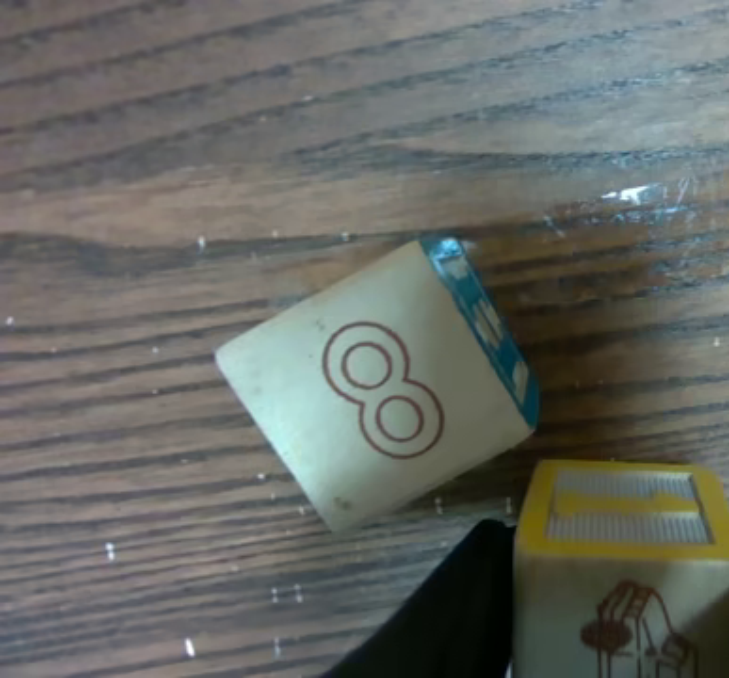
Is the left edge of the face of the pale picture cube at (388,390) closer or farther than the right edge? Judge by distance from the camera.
Farther
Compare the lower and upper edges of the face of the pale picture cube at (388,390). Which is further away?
Lower
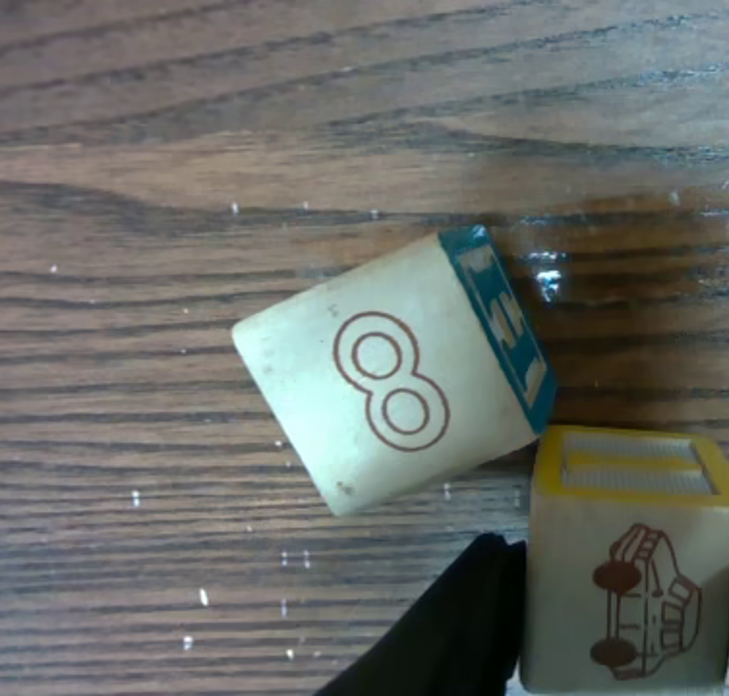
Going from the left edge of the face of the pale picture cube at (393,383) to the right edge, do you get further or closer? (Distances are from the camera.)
Closer
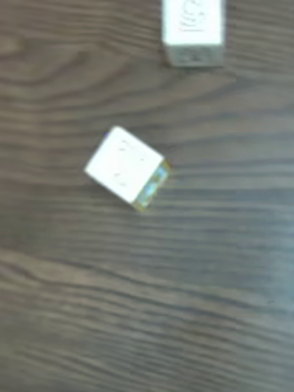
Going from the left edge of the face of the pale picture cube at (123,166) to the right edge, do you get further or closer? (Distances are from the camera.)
Closer
